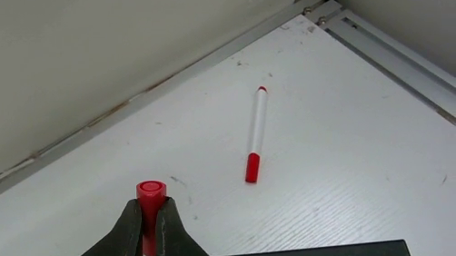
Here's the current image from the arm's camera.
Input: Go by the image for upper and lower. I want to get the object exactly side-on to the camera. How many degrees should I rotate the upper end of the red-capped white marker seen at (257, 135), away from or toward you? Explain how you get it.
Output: Ends: upper (263, 86); lower (250, 182)
Axis, lower to upper (right, down, forward): x=0.14, y=-0.80, z=0.58
Result: Turn it 36 degrees toward me.
